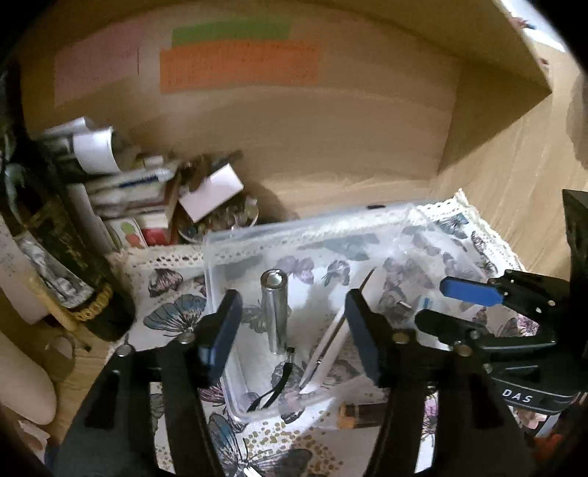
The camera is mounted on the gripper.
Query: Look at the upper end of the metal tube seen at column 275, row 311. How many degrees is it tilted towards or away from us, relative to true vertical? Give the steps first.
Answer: Ends: upper column 273, row 269; lower column 278, row 354
Axis, lower to upper (right, down, forward): [0.03, -0.77, -0.63]
Up: [0.06, -0.76, -0.65]
Result: 1 deg away
